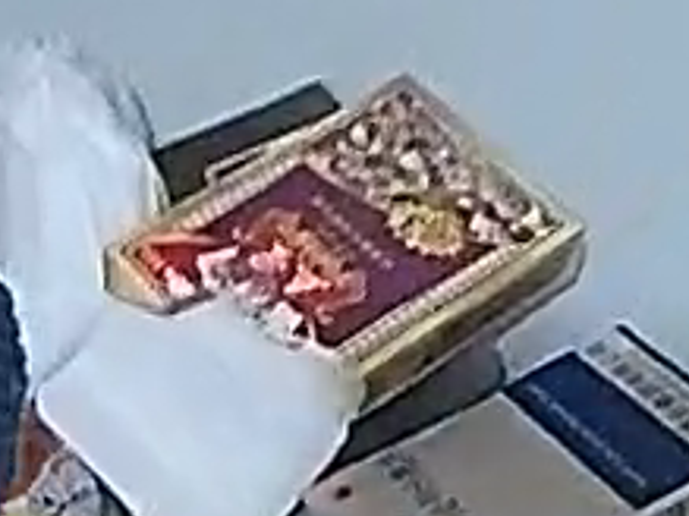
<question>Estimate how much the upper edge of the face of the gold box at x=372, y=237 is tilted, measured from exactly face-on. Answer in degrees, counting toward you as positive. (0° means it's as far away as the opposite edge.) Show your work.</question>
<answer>Normal (right, down, forward): x=0.00, y=-0.61, z=-0.79
Result: -38</answer>
